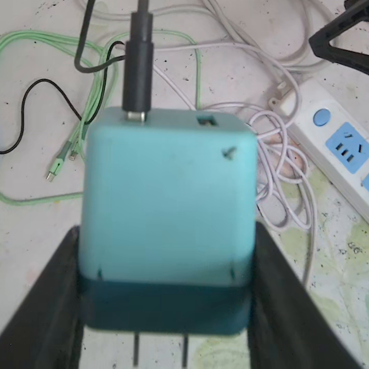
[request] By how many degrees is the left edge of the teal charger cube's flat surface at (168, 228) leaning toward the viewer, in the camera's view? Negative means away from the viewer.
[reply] 0
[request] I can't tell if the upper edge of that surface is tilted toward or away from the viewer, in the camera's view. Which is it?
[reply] Toward the viewer
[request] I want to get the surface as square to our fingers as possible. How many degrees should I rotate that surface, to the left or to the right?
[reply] Turn it to the right by 1 deg
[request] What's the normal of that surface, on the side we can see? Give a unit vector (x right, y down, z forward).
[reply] x=0.04, y=0.34, z=-0.94
